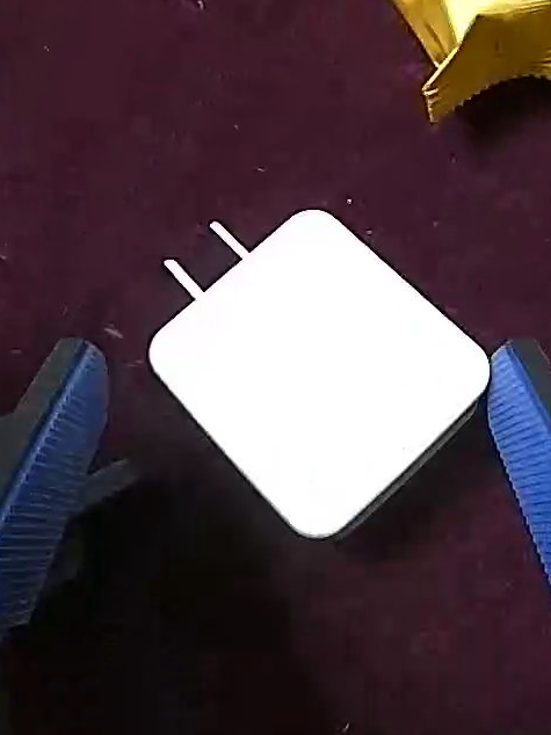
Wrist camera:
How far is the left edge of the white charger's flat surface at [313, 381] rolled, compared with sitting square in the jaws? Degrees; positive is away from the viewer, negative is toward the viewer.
7
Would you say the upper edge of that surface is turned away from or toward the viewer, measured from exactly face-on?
Away from the viewer.
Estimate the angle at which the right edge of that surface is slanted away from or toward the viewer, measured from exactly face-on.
Toward the viewer by 6 deg.
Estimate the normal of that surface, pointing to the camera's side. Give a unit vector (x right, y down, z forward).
(-0.14, -0.28, -0.95)
